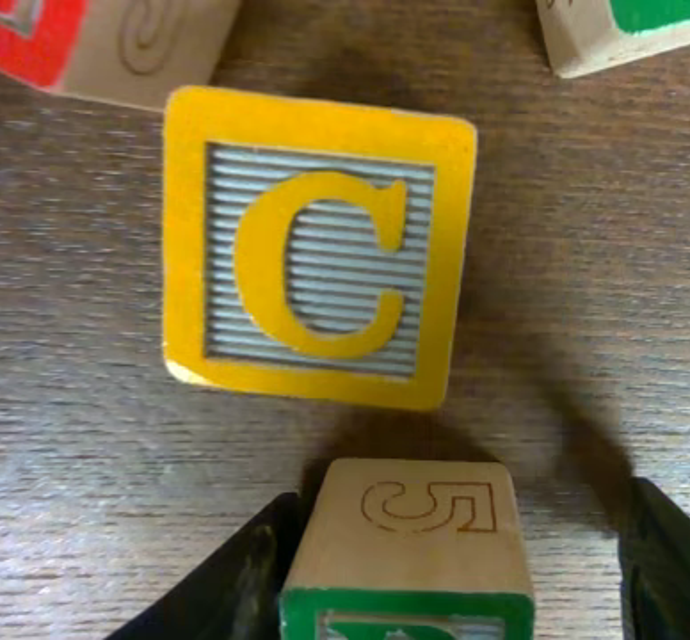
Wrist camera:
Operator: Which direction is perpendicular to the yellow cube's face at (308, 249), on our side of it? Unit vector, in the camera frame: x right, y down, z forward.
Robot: x=-0.16, y=0.26, z=-0.95
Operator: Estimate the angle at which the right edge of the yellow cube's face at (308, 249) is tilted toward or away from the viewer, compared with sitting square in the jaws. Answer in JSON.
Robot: {"direction": "none", "degrees": 0}
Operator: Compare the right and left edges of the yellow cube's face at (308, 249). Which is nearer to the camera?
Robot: the right edge
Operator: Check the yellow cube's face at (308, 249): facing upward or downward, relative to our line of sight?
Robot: down
